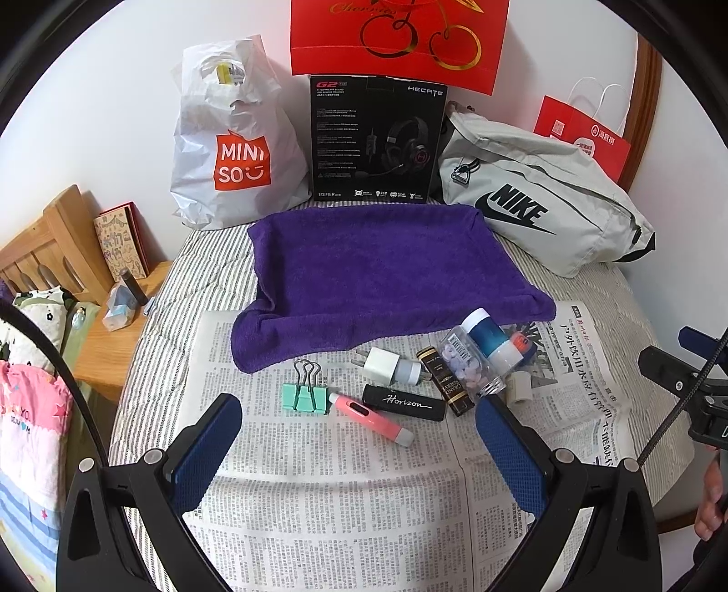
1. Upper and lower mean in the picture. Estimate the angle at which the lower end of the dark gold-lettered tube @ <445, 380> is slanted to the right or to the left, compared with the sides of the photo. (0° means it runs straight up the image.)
Right by 34 degrees
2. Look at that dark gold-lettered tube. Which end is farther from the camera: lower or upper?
Upper
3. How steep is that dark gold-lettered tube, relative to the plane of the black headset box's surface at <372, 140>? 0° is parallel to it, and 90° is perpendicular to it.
67 degrees
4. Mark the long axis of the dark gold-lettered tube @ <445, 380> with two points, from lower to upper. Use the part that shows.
<466, 412> and <423, 348>
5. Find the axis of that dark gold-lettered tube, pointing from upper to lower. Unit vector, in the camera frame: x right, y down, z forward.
[0.45, 0.69, -0.57]
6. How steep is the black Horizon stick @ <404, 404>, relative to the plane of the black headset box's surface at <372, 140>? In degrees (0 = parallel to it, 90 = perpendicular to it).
17 degrees
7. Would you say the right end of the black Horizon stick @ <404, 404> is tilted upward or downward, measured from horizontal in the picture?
Down
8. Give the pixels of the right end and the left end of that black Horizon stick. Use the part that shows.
<446, 412> and <362, 394>
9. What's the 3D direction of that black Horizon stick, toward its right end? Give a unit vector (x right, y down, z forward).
[0.97, 0.20, -0.14]
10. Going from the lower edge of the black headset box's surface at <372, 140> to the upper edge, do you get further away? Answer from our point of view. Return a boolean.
False
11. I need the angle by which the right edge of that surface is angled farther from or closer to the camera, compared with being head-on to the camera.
Farther by 5 degrees
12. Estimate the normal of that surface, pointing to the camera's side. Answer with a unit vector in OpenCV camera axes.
[0.06, 0.76, -0.65]
